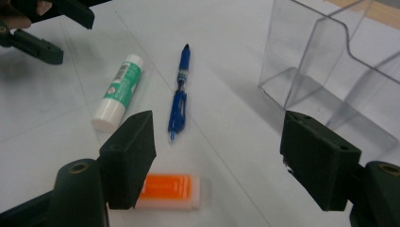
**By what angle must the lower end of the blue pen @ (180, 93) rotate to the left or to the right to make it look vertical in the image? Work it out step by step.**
Ends: lower (174, 140); upper (186, 44)
Result: turn it right by 7°

